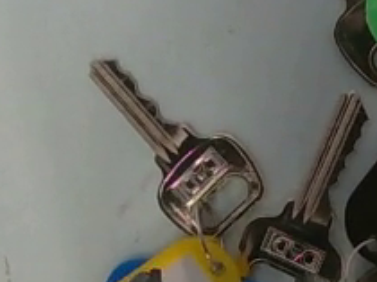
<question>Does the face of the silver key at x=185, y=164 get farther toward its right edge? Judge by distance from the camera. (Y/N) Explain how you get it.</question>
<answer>Normal (right, down, forward): x=-0.34, y=0.00, z=-0.94
Result: N</answer>
